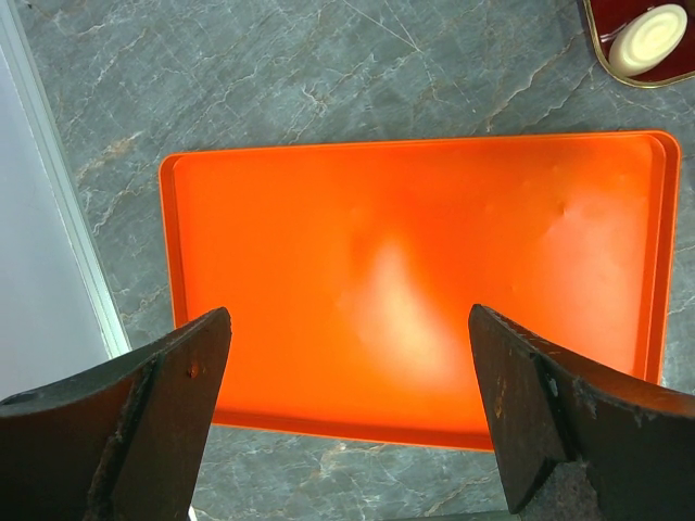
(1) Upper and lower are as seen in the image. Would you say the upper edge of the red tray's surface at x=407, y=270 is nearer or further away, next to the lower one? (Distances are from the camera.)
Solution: Nearer.
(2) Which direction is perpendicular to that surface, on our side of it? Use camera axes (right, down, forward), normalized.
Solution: [-0.22, 0.17, -0.96]
